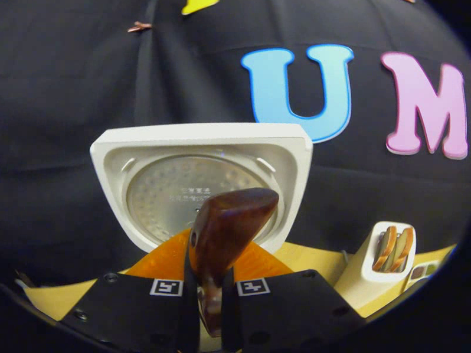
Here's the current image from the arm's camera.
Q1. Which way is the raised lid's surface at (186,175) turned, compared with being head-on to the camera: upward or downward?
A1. down

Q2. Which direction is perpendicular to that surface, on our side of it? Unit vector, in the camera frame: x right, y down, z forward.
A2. (0.08, 0.55, -0.83)

